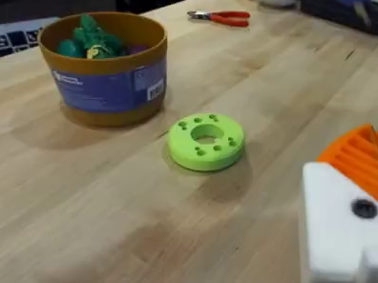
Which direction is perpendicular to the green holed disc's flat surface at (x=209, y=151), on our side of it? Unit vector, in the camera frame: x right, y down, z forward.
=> (-0.05, -0.76, -0.65)
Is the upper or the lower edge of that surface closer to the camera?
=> Lower.
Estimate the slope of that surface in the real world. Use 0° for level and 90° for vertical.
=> 1°.
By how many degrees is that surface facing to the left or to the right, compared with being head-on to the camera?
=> 1° left.
